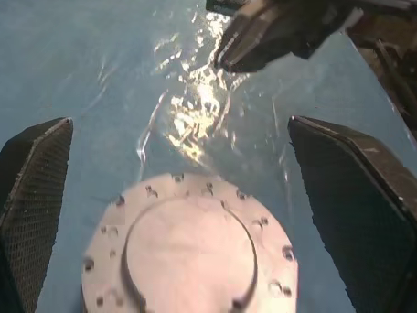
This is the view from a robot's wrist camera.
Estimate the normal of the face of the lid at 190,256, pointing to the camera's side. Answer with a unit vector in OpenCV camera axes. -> (0.16, -0.69, -0.71)
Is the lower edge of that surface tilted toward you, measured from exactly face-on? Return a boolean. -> True
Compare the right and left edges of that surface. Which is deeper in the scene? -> The right edge.
